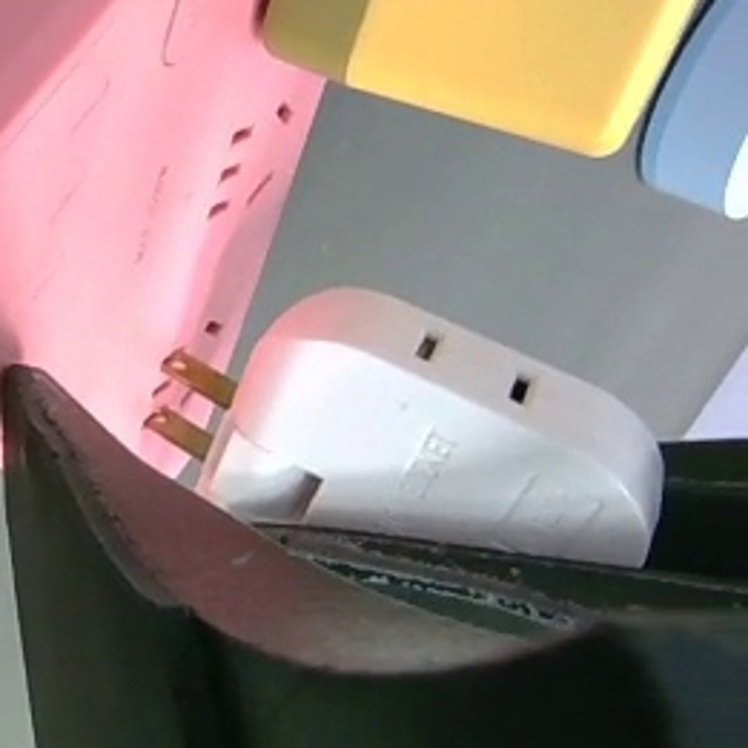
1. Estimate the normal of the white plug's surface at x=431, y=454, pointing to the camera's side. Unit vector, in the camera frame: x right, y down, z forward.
[-0.15, 0.49, -0.86]
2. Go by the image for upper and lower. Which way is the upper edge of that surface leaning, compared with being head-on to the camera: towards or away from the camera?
towards the camera
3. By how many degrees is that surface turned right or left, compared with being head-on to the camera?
8° left
